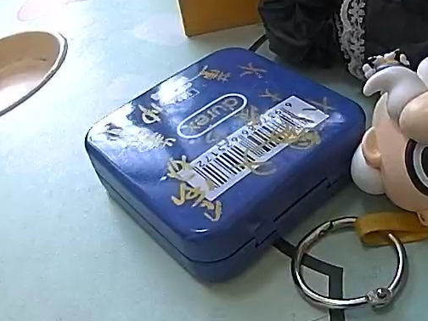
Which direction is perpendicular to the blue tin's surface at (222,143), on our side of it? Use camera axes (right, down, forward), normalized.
x=-0.17, y=-0.70, z=-0.69
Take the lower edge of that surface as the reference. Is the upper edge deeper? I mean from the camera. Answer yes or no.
Yes.
